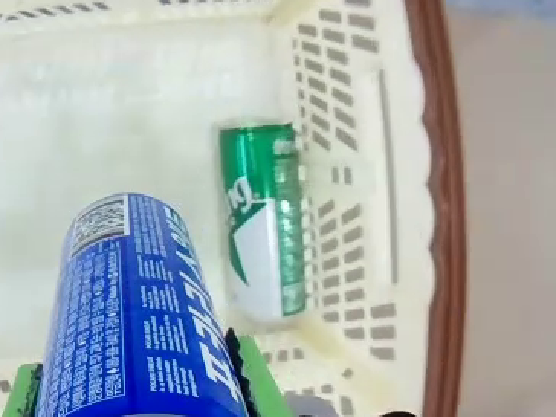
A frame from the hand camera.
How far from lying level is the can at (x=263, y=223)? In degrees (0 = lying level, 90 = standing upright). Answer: 2 degrees
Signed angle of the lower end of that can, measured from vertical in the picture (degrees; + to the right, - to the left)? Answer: 6
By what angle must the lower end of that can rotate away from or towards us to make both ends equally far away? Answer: Turn it towards us by 6 degrees
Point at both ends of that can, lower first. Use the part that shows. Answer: (x=271, y=322) and (x=252, y=125)
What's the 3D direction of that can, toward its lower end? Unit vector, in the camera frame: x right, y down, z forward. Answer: (0.10, 0.99, 0.07)
